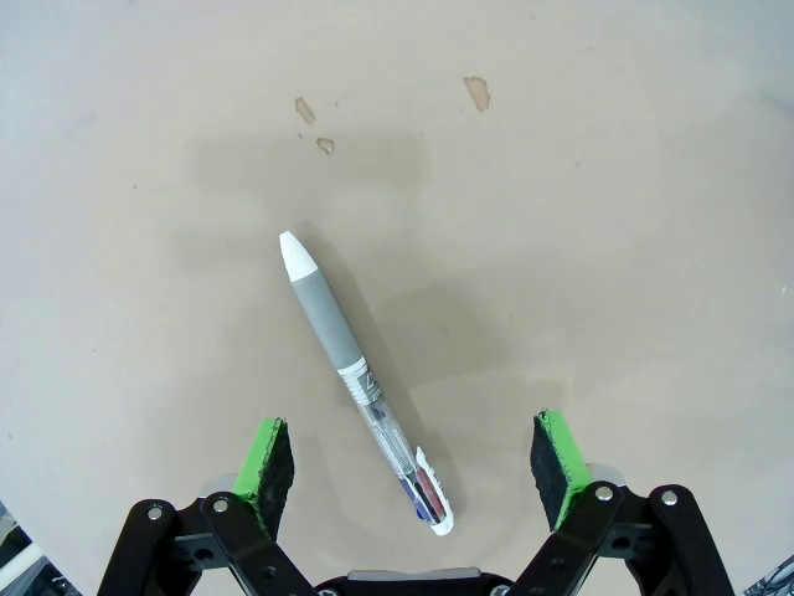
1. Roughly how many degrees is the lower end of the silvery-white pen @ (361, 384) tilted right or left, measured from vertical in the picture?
29° right.
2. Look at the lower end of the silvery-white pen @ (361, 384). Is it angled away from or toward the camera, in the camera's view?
Away from the camera.
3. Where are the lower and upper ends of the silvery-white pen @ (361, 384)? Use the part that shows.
(448, 532) and (281, 233)
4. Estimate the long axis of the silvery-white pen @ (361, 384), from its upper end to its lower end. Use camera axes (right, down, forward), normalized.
(0.42, 0.87, 0.25)
